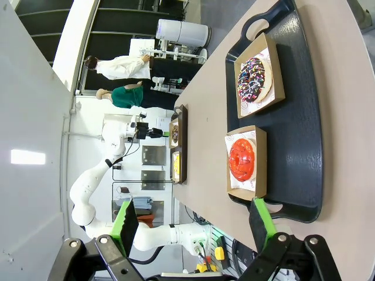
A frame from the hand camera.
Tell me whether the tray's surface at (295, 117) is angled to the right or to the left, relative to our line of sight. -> Left
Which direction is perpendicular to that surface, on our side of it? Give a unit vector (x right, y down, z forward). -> (-0.96, -0.05, -0.28)
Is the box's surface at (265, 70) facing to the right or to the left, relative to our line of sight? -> Left
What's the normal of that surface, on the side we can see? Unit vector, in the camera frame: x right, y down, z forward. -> (-0.92, -0.07, -0.39)
